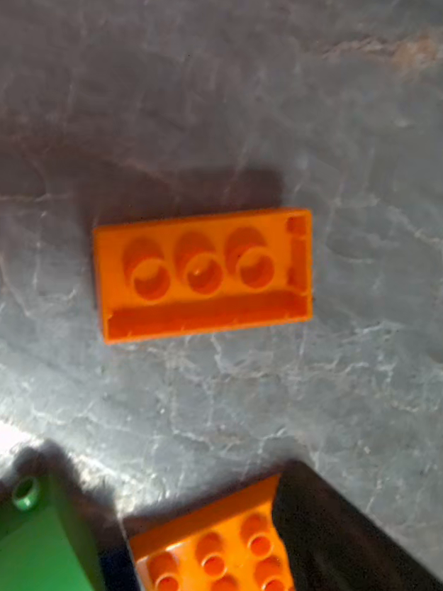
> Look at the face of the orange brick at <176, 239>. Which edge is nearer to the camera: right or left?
the left edge
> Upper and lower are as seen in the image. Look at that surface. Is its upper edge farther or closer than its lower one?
closer
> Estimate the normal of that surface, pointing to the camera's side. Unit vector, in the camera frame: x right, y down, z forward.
[0.40, 0.32, -0.86]
